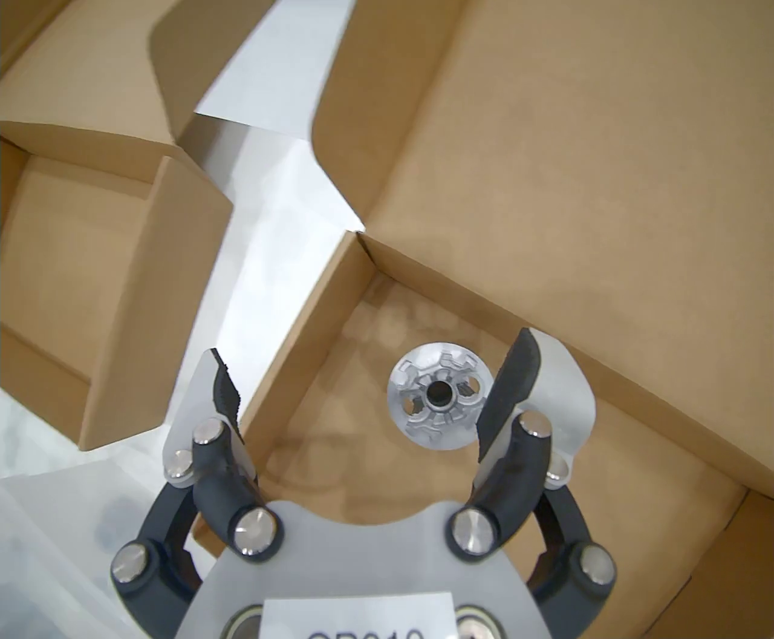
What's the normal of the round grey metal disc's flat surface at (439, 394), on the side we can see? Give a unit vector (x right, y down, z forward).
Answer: (-0.17, 0.06, -0.98)
